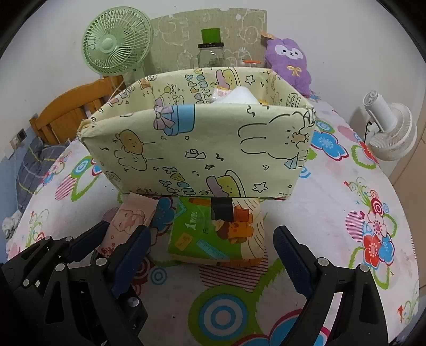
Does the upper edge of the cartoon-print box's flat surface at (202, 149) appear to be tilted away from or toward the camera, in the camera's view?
toward
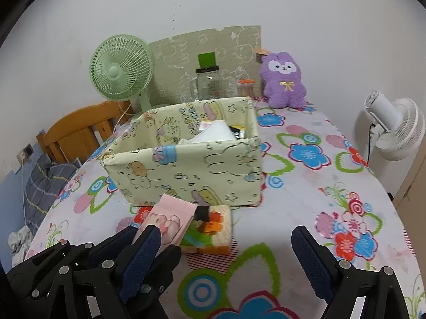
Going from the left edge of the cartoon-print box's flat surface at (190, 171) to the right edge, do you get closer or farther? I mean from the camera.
closer
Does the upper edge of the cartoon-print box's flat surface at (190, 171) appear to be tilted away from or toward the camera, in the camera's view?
toward
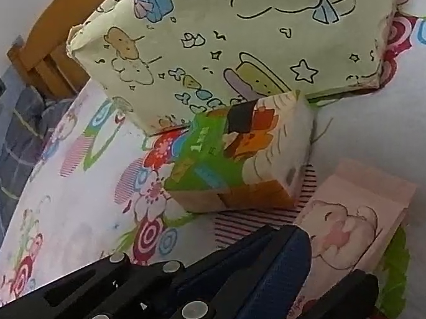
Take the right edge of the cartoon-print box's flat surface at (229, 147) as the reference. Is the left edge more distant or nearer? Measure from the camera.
more distant
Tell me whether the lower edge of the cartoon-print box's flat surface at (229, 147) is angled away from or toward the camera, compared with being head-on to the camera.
toward
